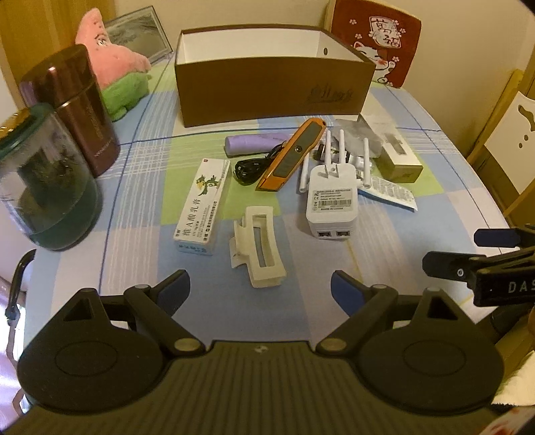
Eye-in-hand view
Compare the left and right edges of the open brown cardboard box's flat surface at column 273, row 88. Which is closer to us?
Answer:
The left edge
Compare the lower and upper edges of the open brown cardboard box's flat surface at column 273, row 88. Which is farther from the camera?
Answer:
The lower edge
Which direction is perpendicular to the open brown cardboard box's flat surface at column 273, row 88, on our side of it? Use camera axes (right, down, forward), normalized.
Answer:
[0.24, 0.84, -0.49]
